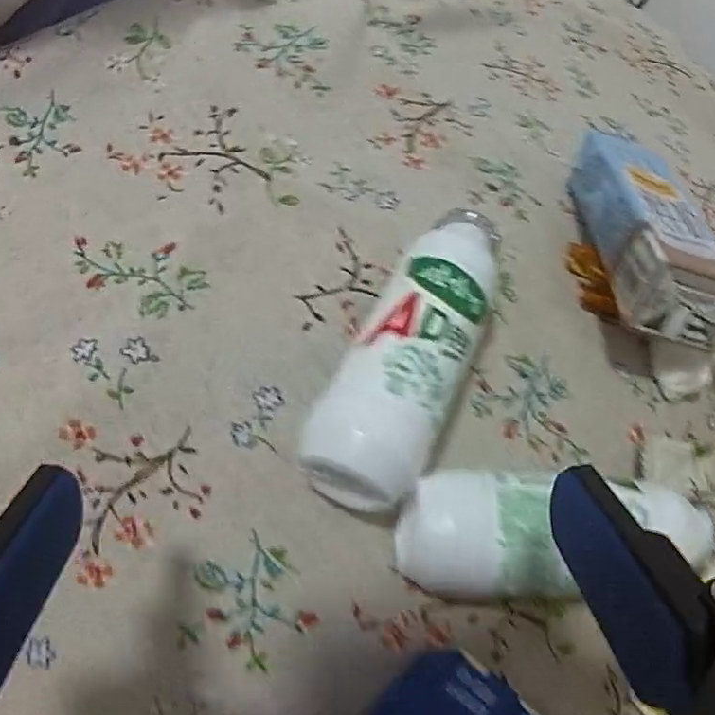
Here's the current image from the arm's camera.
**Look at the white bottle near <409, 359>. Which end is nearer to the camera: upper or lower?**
The lower end

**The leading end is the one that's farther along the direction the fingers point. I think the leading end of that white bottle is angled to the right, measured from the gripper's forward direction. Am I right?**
Yes

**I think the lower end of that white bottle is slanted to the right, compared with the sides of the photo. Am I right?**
No

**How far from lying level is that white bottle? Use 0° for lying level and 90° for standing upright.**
0 degrees

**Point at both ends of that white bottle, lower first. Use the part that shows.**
<337, 502> and <477, 212>

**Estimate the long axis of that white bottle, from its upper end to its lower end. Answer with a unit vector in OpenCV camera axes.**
[-0.42, 0.77, -0.48]

